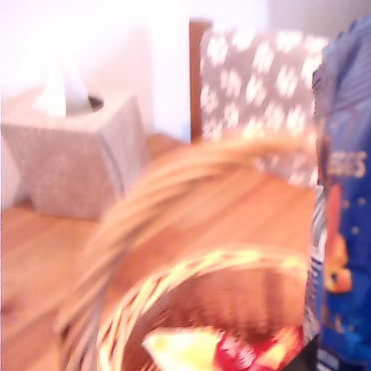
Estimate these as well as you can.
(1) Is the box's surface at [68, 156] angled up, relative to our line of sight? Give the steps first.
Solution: Normal (right, down, forward): (-0.35, 0.57, -0.74)
Result: nope
